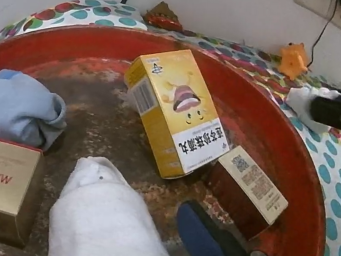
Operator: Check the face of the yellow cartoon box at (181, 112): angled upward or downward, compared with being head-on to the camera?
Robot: Upward
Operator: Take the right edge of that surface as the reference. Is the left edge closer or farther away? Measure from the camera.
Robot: Closer
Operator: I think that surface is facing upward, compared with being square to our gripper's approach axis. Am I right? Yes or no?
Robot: Yes
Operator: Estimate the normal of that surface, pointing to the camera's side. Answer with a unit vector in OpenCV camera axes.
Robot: x=0.54, y=-0.26, z=-0.80
